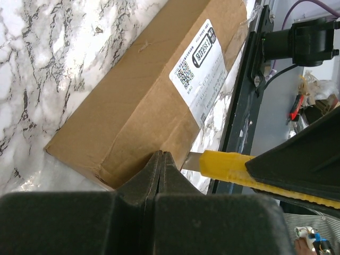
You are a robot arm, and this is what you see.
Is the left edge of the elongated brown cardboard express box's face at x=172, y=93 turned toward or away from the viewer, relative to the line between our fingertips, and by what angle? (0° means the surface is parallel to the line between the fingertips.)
toward by 48 degrees
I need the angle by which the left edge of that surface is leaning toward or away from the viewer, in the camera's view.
toward by 48 degrees
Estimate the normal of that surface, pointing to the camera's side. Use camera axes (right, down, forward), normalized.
(0.74, 0.09, -0.67)
